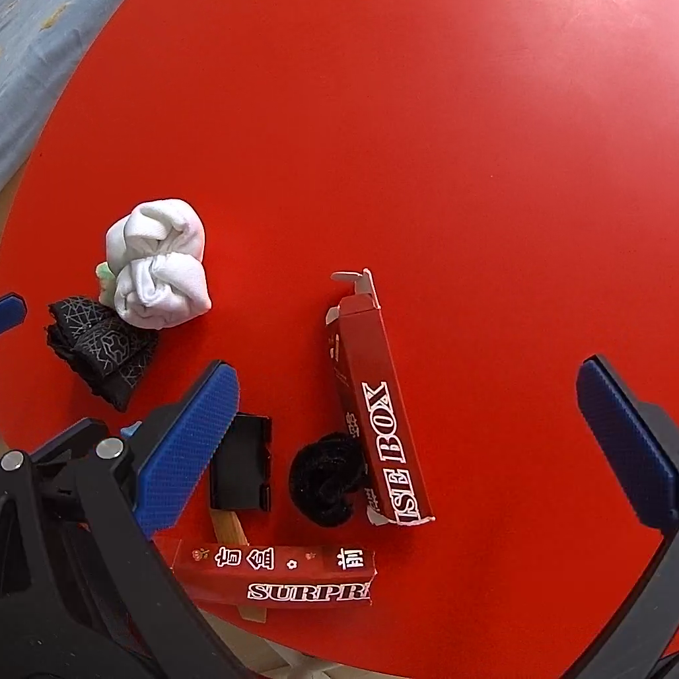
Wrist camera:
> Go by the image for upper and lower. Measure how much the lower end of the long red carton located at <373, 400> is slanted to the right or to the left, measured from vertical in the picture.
Right by 14 degrees
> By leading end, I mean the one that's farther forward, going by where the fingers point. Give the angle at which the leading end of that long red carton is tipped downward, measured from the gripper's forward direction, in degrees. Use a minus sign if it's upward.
-55
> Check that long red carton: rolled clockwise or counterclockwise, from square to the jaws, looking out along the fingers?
CCW
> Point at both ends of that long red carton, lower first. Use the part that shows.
<408, 527> and <343, 271>
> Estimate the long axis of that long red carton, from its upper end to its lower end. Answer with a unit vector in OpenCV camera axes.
x=0.21, y=0.96, z=-0.16
